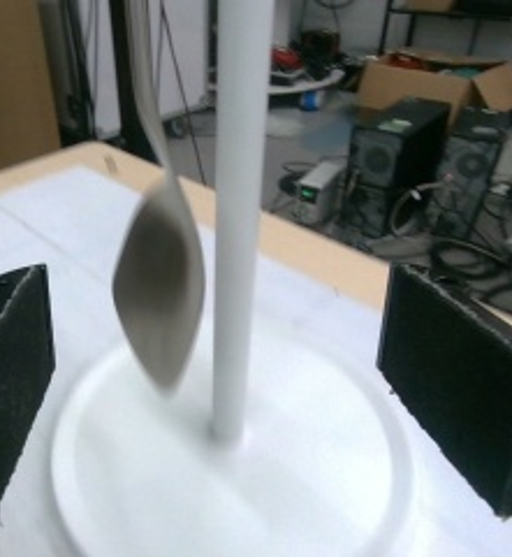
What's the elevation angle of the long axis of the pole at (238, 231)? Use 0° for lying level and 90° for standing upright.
88°
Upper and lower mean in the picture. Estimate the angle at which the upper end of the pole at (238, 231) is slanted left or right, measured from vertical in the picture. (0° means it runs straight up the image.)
right by 3°
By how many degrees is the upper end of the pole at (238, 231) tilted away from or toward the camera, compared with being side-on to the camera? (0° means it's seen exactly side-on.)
toward the camera by 36°
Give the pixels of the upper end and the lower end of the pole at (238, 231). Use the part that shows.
(249, 0) and (226, 444)
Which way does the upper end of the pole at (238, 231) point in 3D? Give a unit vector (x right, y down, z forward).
[0.06, -0.81, -0.58]
